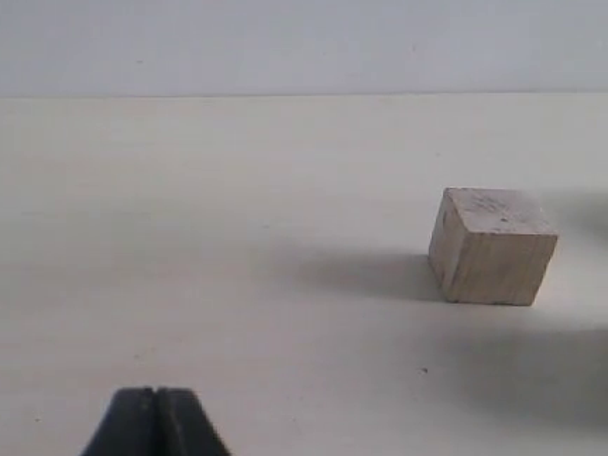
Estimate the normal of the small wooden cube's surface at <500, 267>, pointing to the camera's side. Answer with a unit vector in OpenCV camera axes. (0.08, 0.58, -0.81)
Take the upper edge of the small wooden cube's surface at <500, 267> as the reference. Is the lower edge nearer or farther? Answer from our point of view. farther
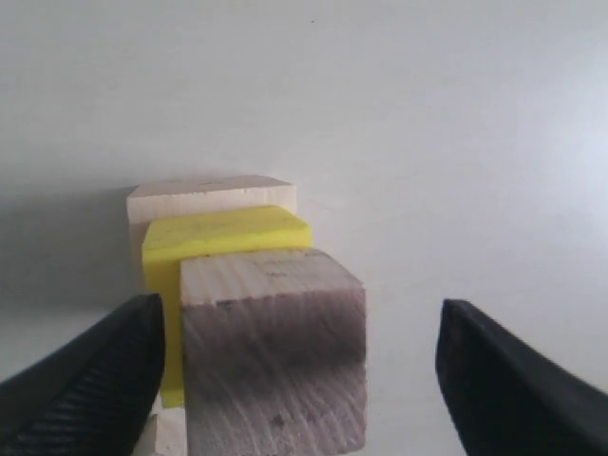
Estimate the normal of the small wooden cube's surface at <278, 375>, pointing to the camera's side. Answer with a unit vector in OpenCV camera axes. (0.25, 0.18, -0.95)
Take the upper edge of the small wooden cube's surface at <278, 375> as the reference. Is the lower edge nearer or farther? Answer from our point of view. farther
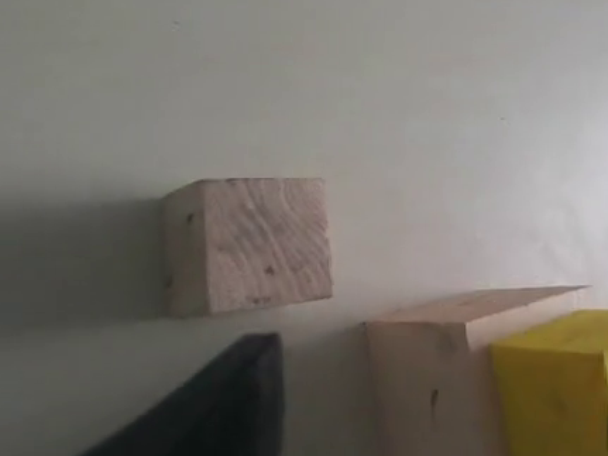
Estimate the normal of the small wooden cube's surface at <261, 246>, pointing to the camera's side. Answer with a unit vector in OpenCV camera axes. (0.45, -0.16, -0.88)
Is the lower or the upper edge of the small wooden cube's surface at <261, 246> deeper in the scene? the upper edge
